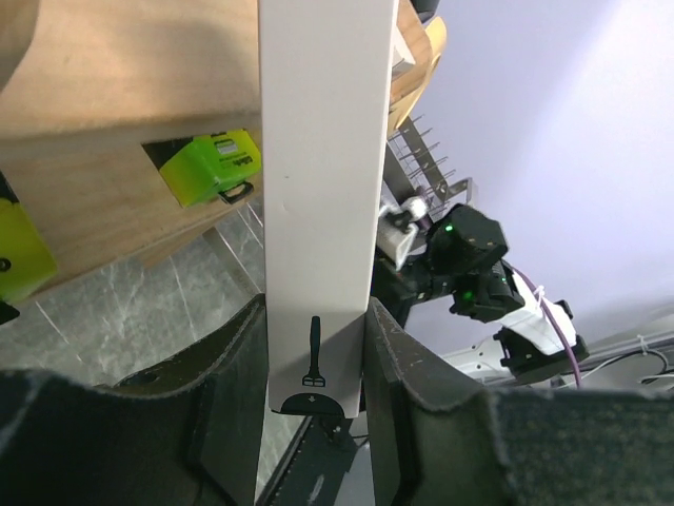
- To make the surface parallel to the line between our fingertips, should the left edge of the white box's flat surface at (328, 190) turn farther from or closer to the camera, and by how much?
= 0°
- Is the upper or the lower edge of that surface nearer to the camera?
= The upper edge
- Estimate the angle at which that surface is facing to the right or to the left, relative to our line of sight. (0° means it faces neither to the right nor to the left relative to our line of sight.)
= 1° to the left
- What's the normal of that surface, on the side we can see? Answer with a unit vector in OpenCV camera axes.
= x=0.00, y=0.40, z=-0.92
